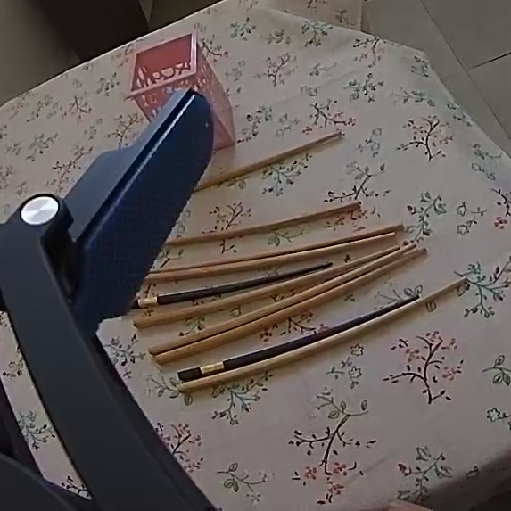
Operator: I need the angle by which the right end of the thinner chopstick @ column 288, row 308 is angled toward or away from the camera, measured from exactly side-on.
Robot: 11 deg toward
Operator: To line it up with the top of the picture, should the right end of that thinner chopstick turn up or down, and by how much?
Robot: turn it 22 deg down
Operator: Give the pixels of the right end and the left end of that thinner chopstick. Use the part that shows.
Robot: column 420, row 246 and column 151, row 356
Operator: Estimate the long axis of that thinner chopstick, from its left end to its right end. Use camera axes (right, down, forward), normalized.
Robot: (0.89, -0.41, -0.18)
